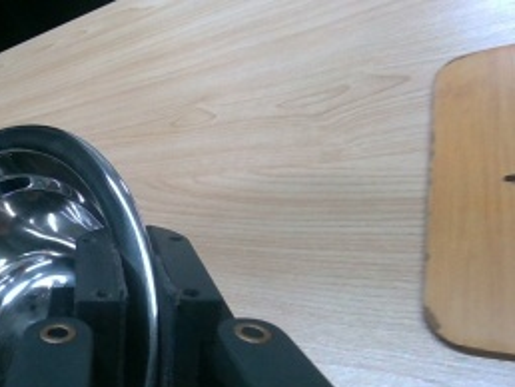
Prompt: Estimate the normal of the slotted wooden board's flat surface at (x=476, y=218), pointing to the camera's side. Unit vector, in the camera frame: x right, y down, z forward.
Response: (-0.30, -0.60, -0.74)

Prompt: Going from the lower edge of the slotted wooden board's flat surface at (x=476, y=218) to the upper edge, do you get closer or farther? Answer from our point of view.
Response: Farther.

